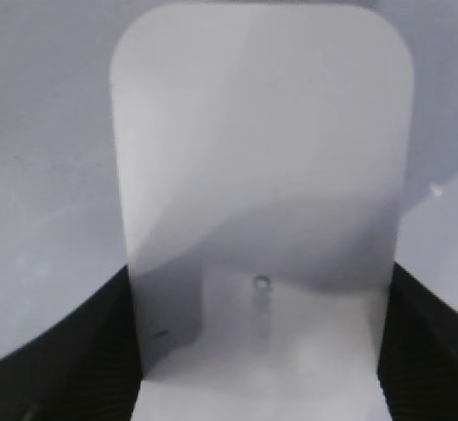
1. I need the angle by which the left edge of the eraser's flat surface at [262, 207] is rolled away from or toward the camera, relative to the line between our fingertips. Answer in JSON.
{"direction": "away", "degrees": 1}
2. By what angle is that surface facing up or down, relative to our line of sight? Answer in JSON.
{"direction": "down", "degrees": 20}
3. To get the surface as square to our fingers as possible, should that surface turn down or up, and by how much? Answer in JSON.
{"turn": "down", "degrees": 6}
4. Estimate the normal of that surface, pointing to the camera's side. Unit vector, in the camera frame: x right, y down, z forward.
(-0.07, 0.35, -0.93)
